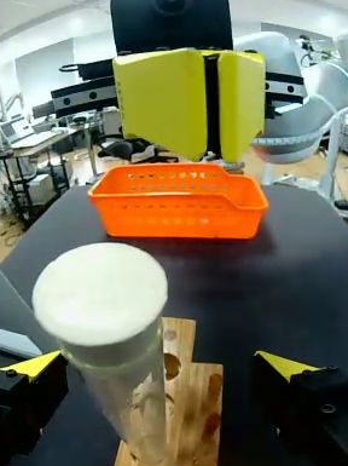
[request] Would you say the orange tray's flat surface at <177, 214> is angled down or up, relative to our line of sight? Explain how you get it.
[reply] Normal (right, down, forward): (-0.09, 0.67, -0.73)
Result: down
